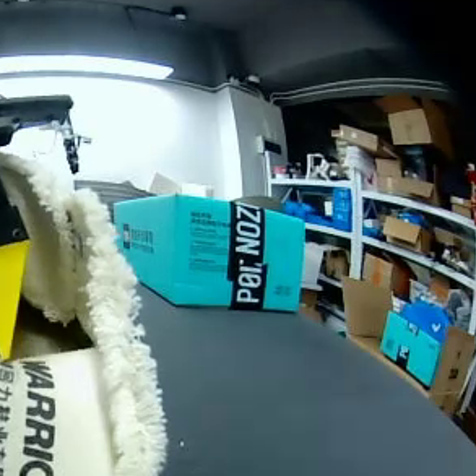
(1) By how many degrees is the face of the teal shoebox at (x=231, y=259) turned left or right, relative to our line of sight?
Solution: 31 degrees right.
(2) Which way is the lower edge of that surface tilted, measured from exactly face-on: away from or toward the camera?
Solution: Away.
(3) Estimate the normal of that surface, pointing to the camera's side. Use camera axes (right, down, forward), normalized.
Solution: (0.54, 0.10, -0.84)
